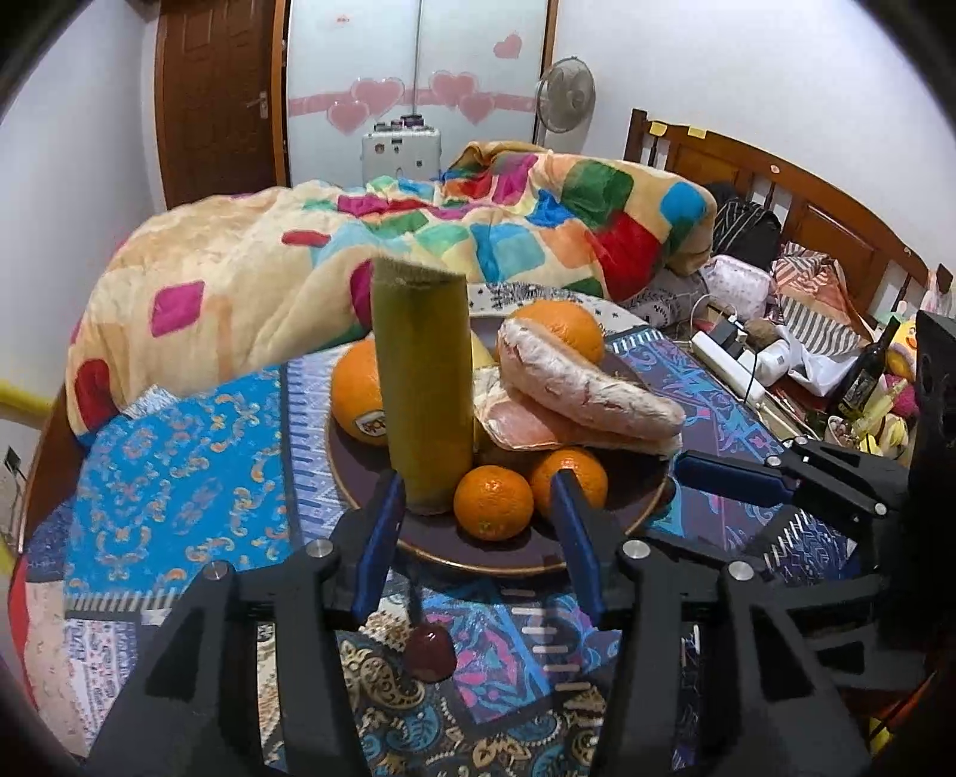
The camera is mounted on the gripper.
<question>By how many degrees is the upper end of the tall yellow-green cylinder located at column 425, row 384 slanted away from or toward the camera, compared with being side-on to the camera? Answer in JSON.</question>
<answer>{"direction": "toward", "degrees": 31}</answer>
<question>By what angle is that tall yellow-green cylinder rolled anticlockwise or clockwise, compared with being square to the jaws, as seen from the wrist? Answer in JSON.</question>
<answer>{"direction": "anticlockwise", "degrees": 1}</answer>
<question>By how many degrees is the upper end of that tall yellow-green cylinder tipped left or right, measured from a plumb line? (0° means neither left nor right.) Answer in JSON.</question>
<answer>{"direction": "none", "degrees": 0}</answer>
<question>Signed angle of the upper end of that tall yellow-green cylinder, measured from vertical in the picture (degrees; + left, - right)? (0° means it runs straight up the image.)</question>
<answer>4</answer>
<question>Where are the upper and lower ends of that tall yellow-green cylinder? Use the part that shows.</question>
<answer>column 418, row 254 and column 436, row 513</answer>
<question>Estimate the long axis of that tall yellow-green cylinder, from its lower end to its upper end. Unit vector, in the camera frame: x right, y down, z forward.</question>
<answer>(0.00, -0.88, -0.47)</answer>
